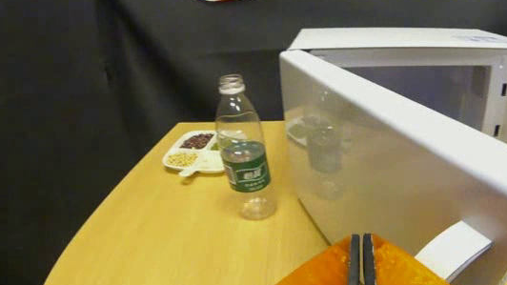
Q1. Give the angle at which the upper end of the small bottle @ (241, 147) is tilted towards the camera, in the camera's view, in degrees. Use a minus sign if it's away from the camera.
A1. 20

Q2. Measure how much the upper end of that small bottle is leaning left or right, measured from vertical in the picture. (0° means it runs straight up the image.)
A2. Left by 12 degrees

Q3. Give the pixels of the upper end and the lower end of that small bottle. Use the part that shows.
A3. (229, 75) and (260, 219)

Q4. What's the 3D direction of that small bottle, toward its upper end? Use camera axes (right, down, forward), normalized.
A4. (-0.15, -0.94, -0.30)

